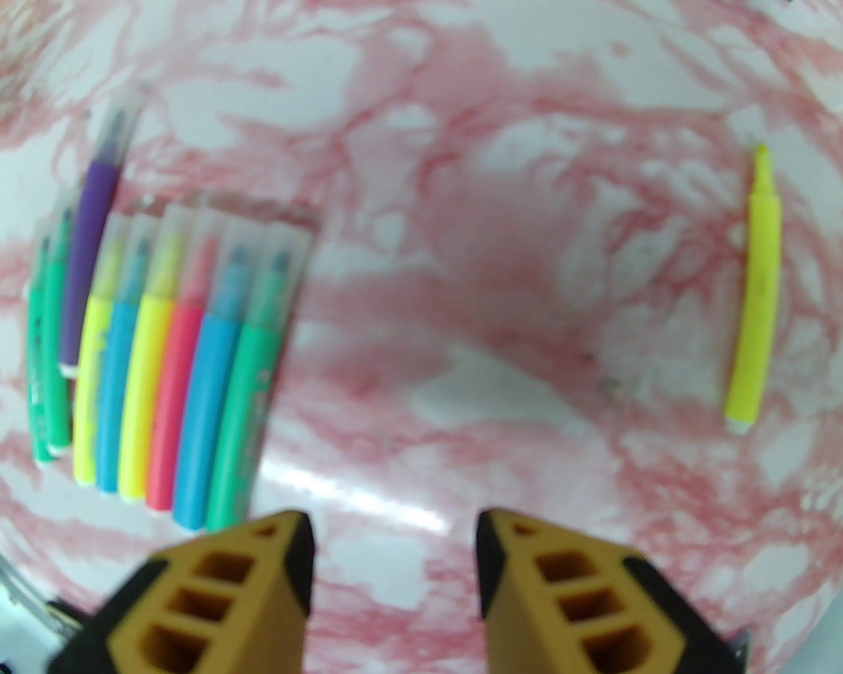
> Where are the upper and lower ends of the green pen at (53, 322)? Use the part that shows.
(67, 189) and (60, 455)
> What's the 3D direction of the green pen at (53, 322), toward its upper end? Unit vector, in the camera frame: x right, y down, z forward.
x=0.16, y=-0.98, z=-0.13
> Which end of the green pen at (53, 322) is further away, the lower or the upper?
lower
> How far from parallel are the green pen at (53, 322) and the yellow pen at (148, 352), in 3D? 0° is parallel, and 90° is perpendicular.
8 degrees
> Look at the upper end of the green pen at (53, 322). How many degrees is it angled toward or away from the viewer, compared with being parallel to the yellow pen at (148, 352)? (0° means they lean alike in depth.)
5 degrees away
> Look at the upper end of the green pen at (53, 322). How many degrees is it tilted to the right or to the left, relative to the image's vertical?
2 degrees right
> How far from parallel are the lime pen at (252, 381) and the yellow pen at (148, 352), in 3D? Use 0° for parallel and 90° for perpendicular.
3 degrees
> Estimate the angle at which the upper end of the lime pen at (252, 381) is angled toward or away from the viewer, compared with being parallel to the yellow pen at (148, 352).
3 degrees away
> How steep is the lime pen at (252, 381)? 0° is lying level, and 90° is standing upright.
4 degrees
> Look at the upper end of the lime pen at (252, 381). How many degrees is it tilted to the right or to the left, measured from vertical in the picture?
13 degrees right
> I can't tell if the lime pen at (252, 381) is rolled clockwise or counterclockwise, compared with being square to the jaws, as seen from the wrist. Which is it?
CW
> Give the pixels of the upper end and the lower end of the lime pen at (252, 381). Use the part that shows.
(293, 226) and (224, 535)
